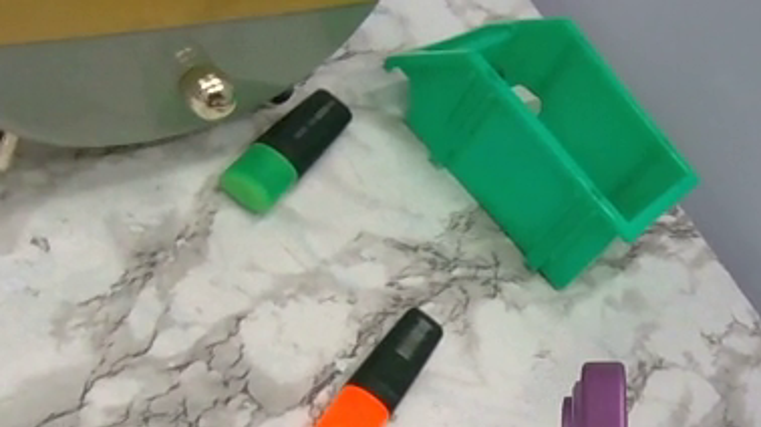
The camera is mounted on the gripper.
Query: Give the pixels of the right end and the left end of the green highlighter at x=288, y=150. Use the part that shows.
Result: x=340, y=100 and x=235, y=200
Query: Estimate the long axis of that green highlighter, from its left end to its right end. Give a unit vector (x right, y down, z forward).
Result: x=0.43, y=-0.52, z=0.74
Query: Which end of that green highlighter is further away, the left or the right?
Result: The right end.
